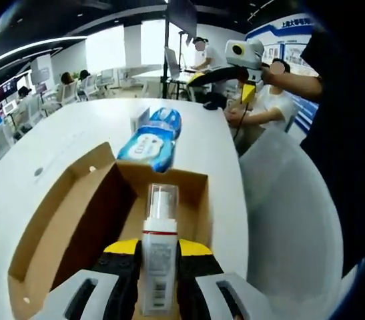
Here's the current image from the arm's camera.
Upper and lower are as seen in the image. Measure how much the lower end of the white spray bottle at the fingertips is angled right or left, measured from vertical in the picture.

6° left

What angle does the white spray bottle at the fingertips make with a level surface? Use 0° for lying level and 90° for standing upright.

19°

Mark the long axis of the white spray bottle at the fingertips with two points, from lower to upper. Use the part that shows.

(152,316) and (165,184)

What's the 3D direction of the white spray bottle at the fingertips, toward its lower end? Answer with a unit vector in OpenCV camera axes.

(-0.01, 0.86, -0.51)

